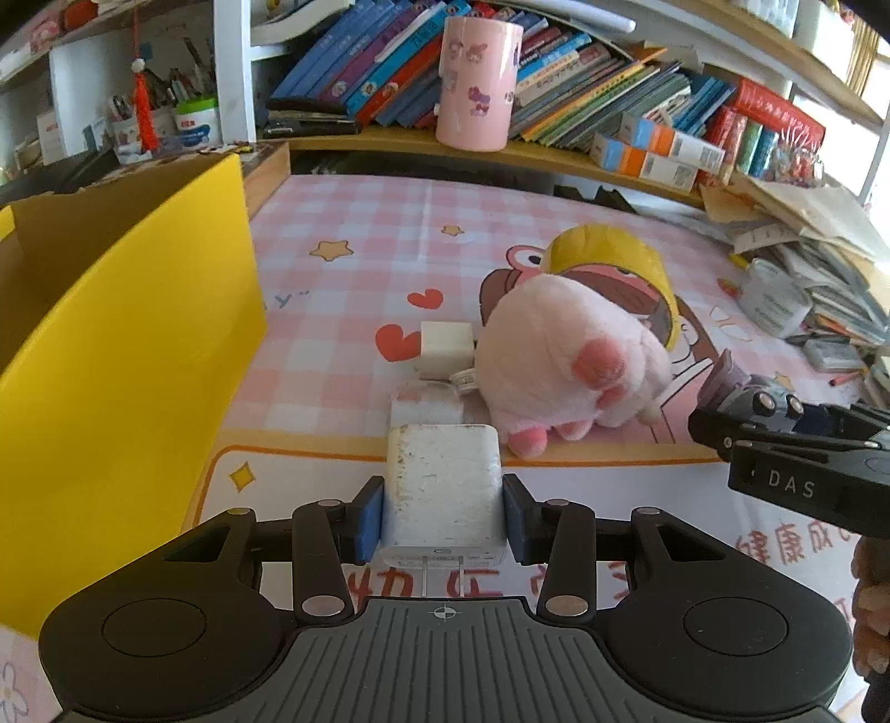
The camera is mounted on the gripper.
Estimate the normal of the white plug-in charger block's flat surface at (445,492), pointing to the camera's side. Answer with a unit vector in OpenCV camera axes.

(0.01, -0.60, -0.80)

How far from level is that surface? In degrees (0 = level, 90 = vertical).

9°.

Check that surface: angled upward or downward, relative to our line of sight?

Up.

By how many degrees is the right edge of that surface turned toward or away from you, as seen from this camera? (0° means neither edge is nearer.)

0°.

